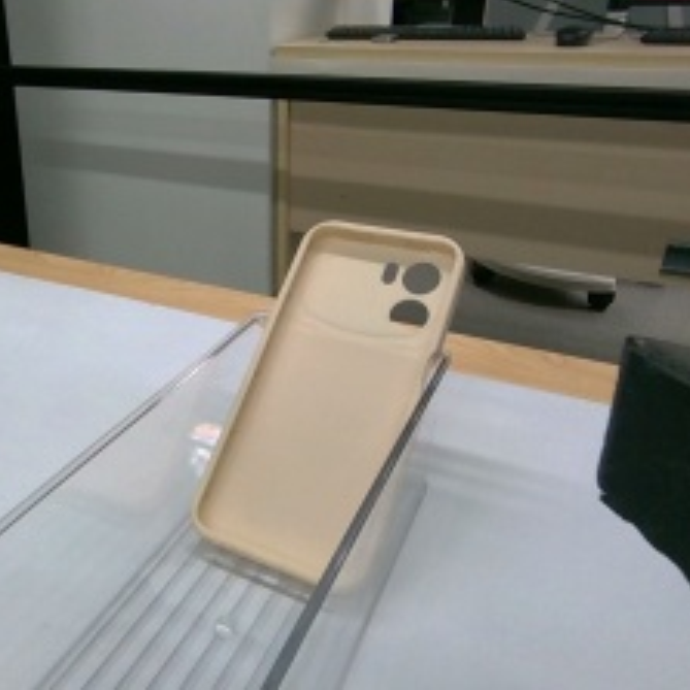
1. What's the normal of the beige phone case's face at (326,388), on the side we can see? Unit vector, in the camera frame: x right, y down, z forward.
(-0.13, -0.46, -0.88)
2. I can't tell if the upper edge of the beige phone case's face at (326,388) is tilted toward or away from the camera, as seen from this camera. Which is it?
Away
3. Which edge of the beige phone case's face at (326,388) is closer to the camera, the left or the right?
Right
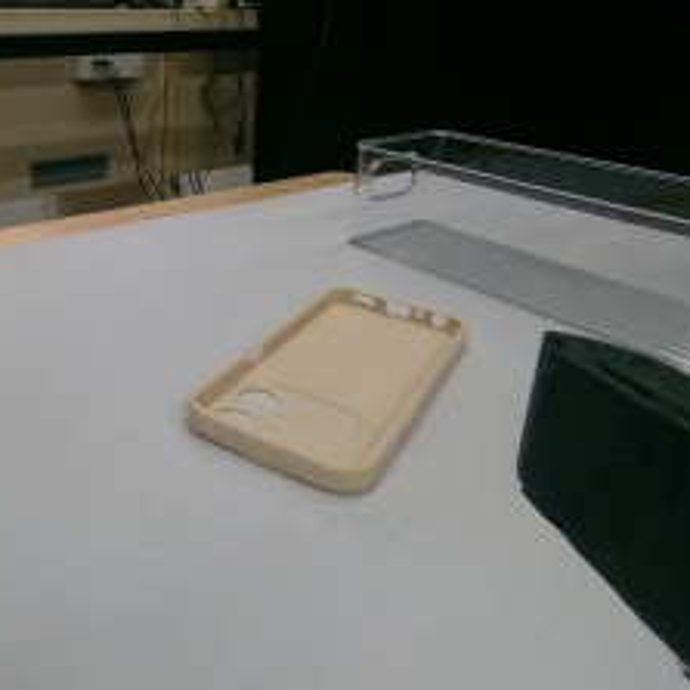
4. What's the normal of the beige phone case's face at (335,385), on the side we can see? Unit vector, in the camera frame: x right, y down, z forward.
(0.14, -0.89, -0.44)
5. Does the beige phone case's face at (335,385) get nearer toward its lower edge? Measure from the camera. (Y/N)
Y
